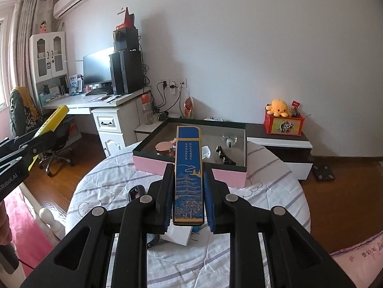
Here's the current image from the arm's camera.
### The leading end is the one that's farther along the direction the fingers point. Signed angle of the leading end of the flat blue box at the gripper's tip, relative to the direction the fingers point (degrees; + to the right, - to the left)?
-1

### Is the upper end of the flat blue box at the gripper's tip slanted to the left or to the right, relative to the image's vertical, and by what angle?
1 degree to the left.

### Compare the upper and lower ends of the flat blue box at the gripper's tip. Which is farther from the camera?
The upper end.

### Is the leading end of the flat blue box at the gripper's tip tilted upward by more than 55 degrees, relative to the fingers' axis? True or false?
False.

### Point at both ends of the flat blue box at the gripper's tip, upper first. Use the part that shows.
x=187, y=125 and x=189, y=226

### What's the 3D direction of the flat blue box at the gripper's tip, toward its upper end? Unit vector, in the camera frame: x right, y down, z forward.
x=-0.03, y=-0.78, z=0.63

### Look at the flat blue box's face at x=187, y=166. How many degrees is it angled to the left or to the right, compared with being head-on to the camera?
0 degrees.

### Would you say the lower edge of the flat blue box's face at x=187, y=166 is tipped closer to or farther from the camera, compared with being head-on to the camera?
Closer to the camera.

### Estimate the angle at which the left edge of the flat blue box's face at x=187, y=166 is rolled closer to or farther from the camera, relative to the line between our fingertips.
0 degrees.

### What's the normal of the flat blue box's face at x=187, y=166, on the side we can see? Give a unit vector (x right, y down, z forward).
x=0.02, y=-0.64, z=-0.77

